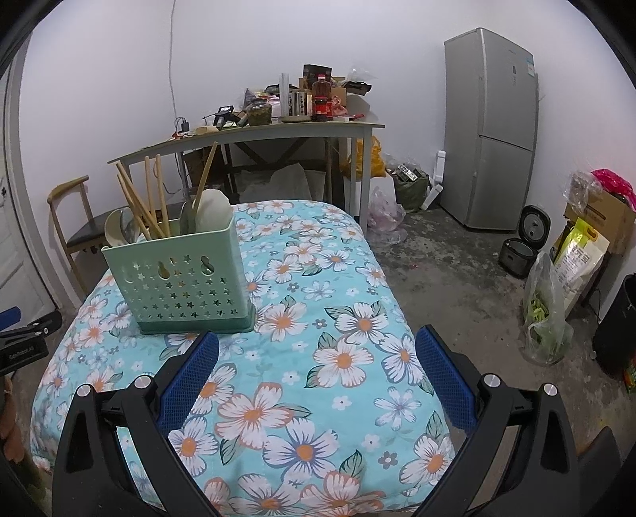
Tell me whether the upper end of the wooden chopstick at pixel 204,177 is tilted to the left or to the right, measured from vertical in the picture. Right
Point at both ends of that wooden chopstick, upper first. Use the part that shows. 216,142 and 193,213
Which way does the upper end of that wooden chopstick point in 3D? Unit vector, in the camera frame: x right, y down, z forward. (0.38, -0.88, -0.28)
